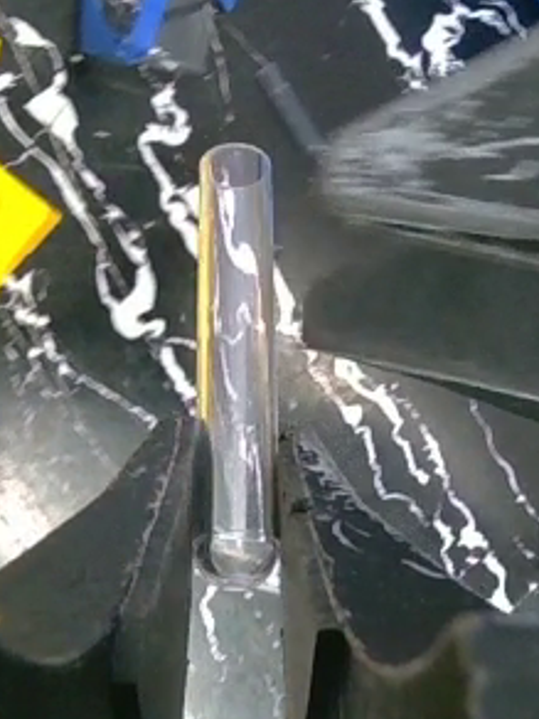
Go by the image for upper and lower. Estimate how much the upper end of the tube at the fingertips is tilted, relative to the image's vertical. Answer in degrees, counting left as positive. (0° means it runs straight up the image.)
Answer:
1
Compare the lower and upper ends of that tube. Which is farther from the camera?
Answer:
upper
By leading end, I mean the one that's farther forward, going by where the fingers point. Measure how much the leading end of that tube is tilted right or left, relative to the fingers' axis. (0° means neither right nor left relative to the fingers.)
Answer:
2 degrees left
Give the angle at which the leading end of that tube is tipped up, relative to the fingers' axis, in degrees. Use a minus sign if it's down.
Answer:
8
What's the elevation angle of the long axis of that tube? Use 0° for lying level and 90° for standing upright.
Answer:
22 degrees
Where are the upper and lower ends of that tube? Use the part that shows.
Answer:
(232, 144) and (242, 577)
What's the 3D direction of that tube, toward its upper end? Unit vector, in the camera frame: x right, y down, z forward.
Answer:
x=-0.04, y=-0.87, z=0.50
